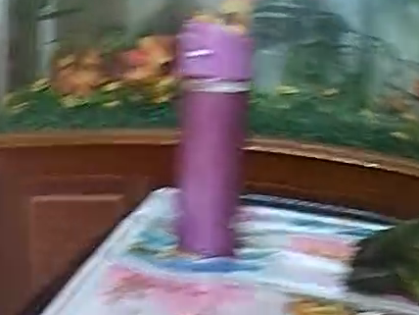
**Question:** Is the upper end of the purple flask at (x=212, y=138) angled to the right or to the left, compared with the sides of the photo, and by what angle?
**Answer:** 4 deg right.

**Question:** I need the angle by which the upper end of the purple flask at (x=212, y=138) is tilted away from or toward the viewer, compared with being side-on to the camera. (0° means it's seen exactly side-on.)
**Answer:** 11 deg toward.

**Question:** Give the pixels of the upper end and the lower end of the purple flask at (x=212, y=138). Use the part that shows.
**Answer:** (x=221, y=21) and (x=204, y=256)

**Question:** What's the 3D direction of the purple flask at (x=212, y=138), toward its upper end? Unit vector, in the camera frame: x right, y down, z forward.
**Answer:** x=0.06, y=-0.98, z=-0.21

